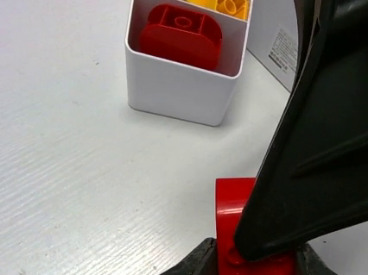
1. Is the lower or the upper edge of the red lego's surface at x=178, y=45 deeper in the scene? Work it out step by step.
Normal (right, down, forward): [-0.12, 0.67, -0.73]
Result: the lower edge
